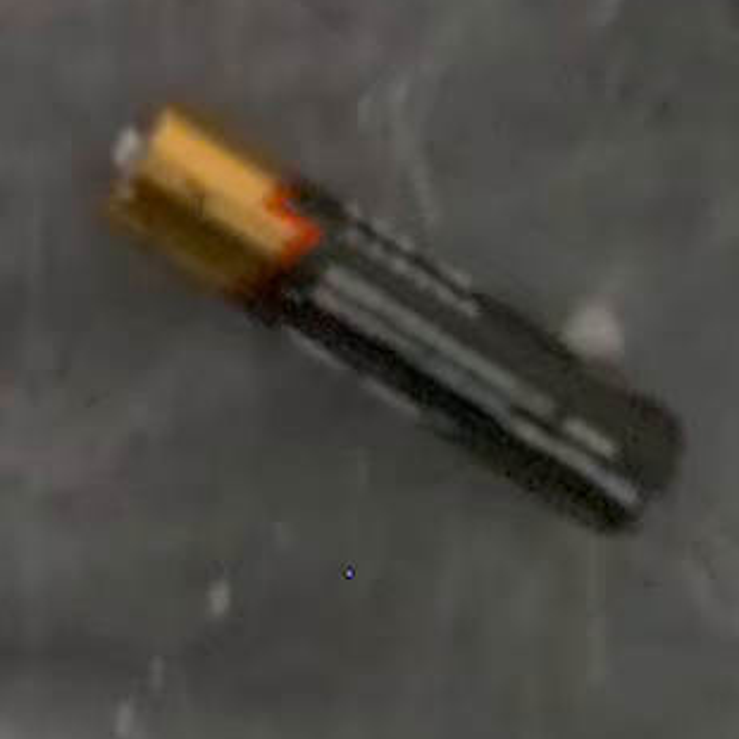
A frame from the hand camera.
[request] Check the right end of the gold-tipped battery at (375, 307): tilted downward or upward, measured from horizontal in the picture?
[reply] down
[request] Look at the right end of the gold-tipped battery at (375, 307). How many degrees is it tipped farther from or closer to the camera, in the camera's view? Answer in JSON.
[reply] {"direction": "farther", "degrees": 18}
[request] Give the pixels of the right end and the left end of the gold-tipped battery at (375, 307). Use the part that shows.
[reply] (668, 490) and (116, 146)
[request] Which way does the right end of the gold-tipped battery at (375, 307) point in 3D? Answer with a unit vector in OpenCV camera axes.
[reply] x=0.81, y=0.49, z=0.32
